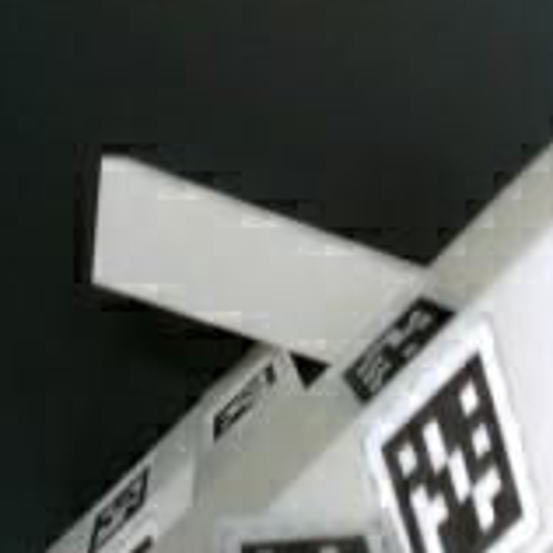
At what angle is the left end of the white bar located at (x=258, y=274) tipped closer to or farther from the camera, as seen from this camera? 0 degrees
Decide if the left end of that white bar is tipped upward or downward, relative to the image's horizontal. up
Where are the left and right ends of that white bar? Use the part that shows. (x=96, y=230) and (x=416, y=316)
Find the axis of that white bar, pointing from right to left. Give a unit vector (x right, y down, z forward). (-0.99, -0.15, -0.03)
